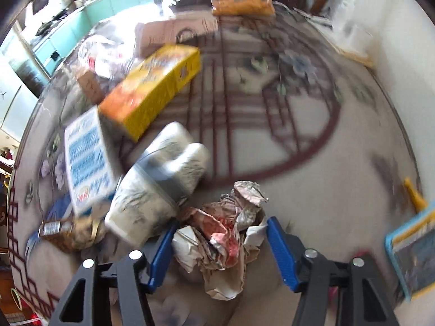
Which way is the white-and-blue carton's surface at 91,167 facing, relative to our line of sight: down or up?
up
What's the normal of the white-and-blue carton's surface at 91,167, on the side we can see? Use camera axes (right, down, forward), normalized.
(0.01, -0.39, -0.92)
